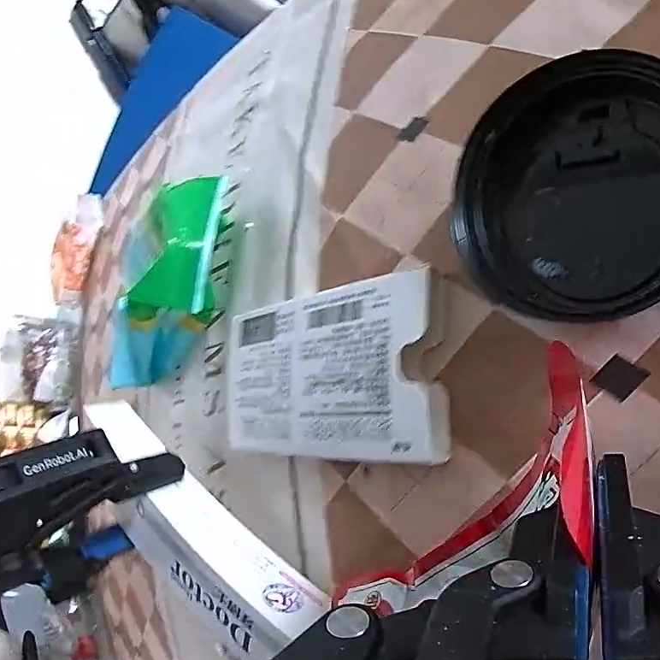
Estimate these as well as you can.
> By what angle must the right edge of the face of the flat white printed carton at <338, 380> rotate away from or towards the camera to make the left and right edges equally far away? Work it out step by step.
Normal (right, down, forward): [-0.76, -0.17, -0.63]
Result: Turn it away from the camera by 49°
